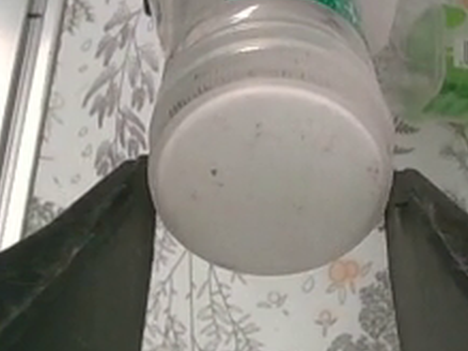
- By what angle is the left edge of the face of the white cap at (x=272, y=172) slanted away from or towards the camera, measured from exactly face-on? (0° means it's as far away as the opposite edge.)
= Towards by 2°
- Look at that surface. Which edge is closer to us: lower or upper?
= Upper
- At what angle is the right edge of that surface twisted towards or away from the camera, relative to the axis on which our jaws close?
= Away by 2°
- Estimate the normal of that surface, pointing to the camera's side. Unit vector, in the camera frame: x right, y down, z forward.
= x=-0.01, y=0.56, z=-0.83
